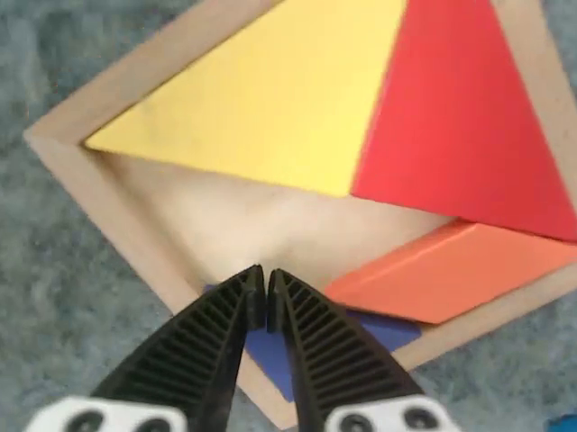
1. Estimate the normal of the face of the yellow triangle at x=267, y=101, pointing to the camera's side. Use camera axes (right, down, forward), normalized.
[-0.02, 0.33, -0.94]
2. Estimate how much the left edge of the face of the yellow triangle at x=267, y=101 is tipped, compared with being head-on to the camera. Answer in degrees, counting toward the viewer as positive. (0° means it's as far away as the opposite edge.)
-4
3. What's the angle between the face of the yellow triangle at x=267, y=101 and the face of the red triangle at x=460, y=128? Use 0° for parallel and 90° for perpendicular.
1 degree
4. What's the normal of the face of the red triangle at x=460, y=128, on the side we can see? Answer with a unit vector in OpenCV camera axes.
[0.01, 0.34, -0.94]
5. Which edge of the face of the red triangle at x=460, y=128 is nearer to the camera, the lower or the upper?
upper
